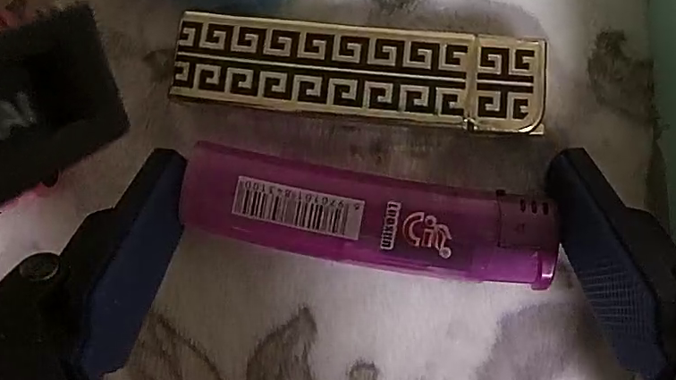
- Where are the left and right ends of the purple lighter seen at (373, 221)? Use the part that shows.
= (184, 176) and (565, 248)
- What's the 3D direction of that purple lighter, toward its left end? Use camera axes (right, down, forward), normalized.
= [-0.97, -0.20, 0.11]
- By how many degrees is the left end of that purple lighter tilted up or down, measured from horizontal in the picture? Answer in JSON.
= {"direction": "up", "degrees": 11}
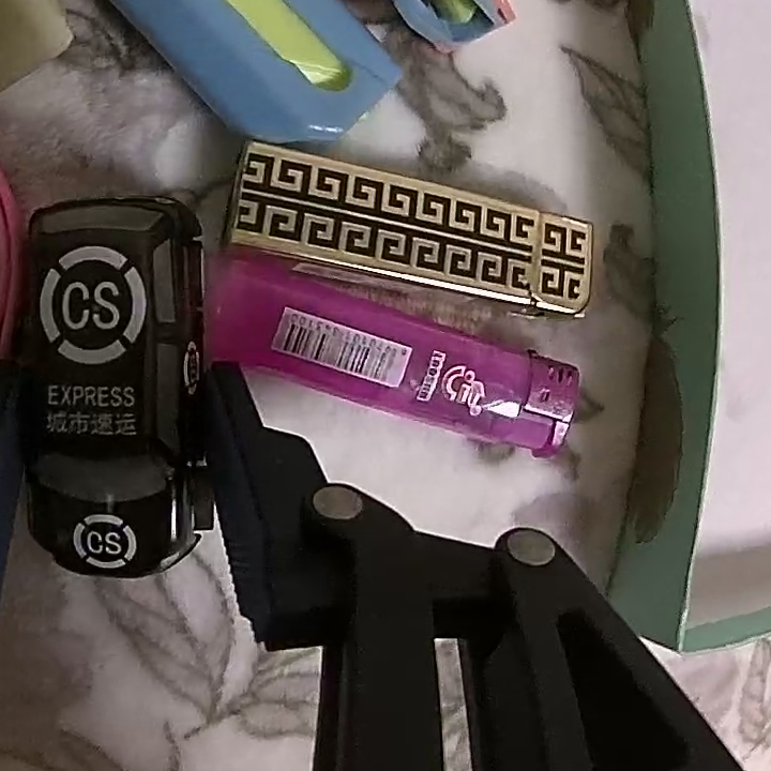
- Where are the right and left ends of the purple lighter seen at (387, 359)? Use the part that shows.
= (571, 420) and (201, 294)
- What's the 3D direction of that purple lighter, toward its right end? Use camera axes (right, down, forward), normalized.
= [0.90, 0.31, 0.32]
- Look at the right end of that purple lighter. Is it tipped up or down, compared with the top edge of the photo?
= down
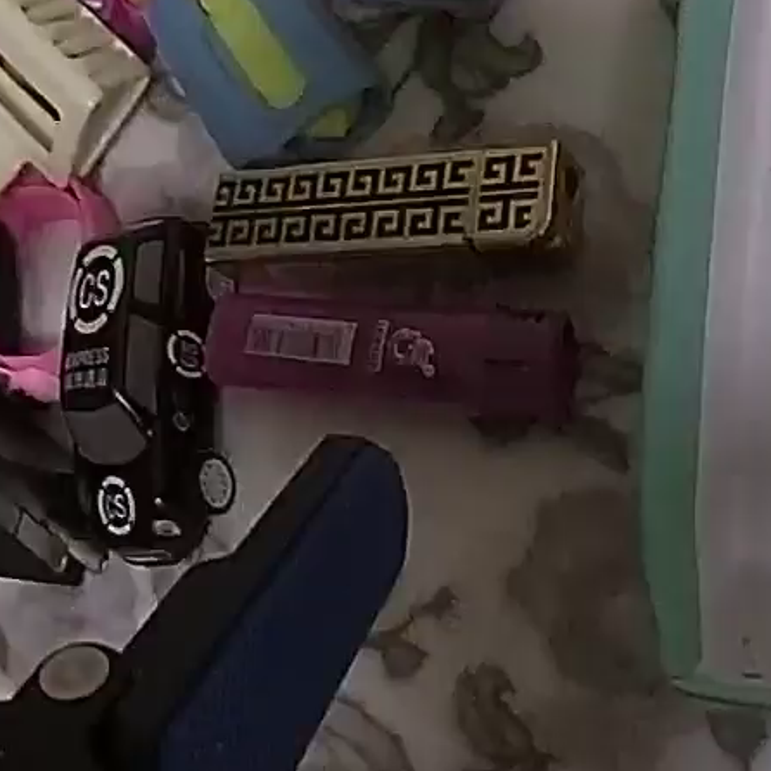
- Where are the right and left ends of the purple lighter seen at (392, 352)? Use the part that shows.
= (578, 371) and (208, 327)
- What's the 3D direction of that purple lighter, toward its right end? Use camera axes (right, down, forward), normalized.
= [0.84, 0.09, -0.54]
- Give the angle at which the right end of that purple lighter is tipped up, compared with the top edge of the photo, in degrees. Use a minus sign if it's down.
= -7
